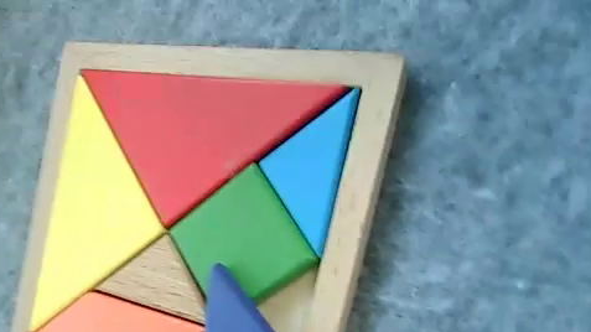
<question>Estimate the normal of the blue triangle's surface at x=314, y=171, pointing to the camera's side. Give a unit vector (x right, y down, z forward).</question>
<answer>[-0.30, -0.23, -0.93]</answer>
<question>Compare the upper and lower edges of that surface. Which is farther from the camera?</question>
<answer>upper</answer>
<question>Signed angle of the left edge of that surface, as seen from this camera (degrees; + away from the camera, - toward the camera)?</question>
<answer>16</answer>
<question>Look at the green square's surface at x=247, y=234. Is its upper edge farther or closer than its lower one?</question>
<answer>farther</answer>
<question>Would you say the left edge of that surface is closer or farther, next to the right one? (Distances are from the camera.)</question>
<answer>farther</answer>
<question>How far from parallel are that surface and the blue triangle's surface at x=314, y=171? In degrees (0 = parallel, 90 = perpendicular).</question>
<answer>1 degree</answer>
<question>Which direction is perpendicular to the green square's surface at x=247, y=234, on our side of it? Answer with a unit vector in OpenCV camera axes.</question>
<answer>[-0.29, -0.25, -0.92]</answer>
